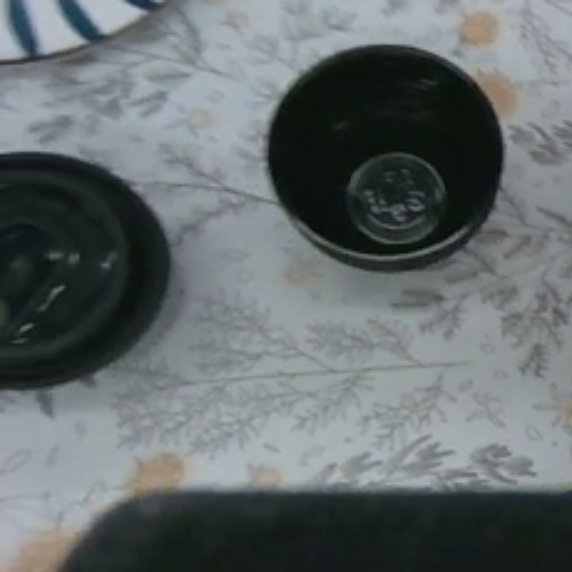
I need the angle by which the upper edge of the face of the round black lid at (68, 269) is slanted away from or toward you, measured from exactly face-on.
8° away

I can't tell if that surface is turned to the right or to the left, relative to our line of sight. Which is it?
Left

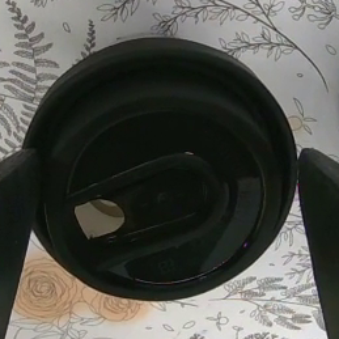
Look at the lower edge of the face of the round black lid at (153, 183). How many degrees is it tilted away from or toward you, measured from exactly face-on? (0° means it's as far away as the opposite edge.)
33° away

